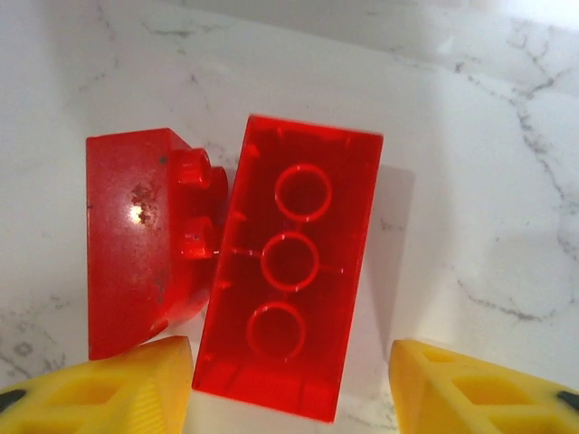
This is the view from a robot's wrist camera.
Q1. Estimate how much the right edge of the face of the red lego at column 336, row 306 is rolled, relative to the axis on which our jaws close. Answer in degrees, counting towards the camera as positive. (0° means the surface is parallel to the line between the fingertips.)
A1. 7

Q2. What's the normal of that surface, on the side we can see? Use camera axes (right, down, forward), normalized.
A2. [-0.13, -0.13, -0.98]

